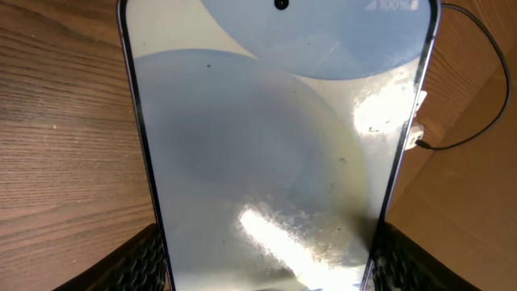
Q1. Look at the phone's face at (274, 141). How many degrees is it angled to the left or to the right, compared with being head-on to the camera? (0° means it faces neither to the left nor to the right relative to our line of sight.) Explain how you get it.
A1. Normal (right, down, forward): (-0.01, 0.37, -0.93)
Result: to the right by 3 degrees

